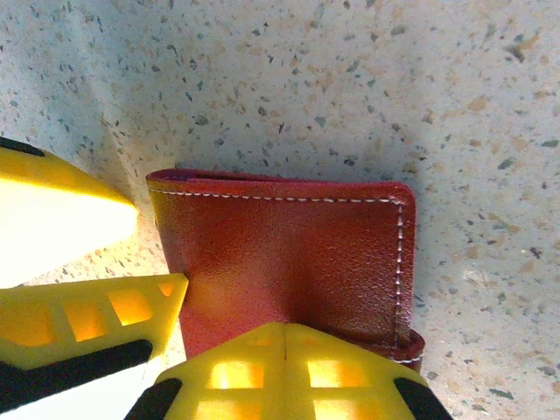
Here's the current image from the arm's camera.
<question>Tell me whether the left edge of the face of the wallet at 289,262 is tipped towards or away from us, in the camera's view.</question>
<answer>Away from us</answer>
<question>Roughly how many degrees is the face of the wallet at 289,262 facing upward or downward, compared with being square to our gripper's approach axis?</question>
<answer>2 deg upward</answer>
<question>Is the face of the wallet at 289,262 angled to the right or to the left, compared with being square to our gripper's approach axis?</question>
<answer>To the left</answer>
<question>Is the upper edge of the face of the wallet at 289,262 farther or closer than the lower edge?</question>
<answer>Closer</answer>
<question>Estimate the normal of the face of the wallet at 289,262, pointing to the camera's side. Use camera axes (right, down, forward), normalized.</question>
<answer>x=-0.41, y=0.38, z=-0.83</answer>
